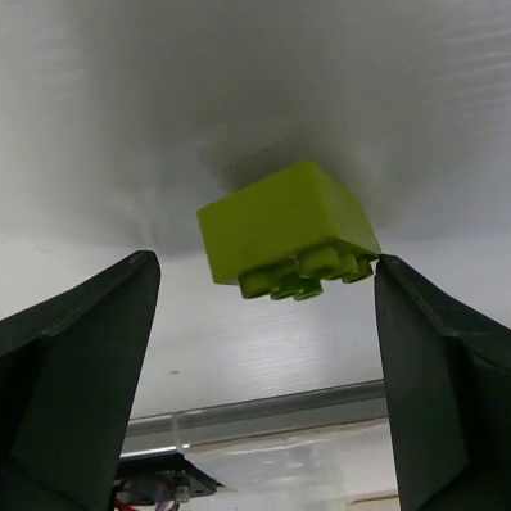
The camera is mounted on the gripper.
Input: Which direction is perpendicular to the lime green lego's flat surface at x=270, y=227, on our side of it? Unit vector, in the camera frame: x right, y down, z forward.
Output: (-0.45, -0.11, -0.89)
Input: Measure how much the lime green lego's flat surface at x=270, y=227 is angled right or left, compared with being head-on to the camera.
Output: left by 25 degrees
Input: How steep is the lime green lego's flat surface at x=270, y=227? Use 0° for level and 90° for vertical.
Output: 65 degrees
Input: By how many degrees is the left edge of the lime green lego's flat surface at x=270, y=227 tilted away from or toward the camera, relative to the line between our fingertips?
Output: away by 24 degrees
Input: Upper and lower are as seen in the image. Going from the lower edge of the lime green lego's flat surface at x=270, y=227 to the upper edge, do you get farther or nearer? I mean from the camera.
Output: farther
